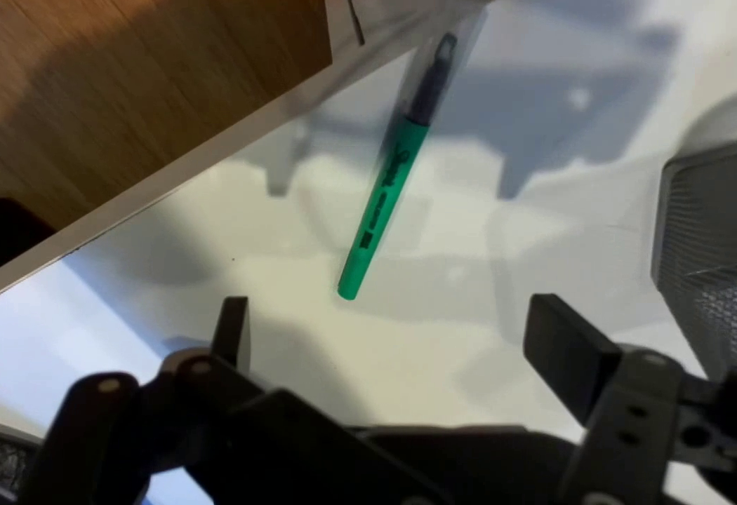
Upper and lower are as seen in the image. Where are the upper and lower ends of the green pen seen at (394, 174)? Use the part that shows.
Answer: (451, 34) and (343, 298)
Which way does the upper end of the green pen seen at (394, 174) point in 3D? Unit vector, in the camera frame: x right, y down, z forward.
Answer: x=0.32, y=-0.78, z=-0.54
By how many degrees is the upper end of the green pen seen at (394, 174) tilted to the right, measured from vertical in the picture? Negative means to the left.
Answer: 22
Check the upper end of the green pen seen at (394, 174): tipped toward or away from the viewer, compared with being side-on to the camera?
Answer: toward
